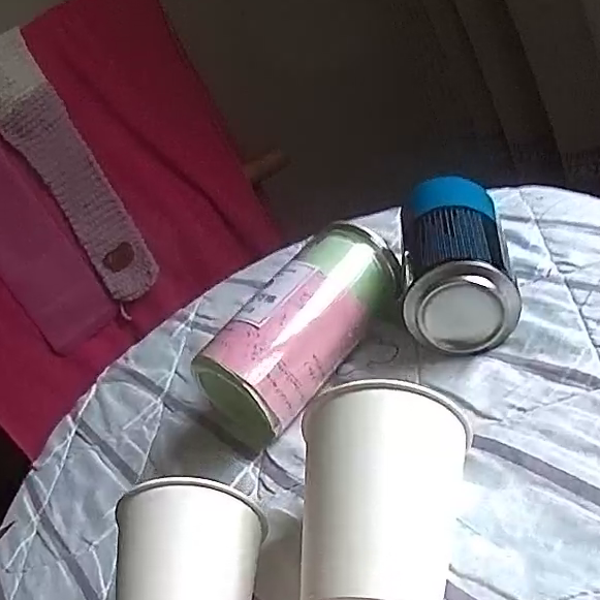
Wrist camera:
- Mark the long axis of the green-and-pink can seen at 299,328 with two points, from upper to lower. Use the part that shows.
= 381,236 and 221,422
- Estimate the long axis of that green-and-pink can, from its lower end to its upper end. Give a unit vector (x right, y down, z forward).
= [0.59, -0.68, 0.44]
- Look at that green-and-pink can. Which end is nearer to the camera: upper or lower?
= Lower.
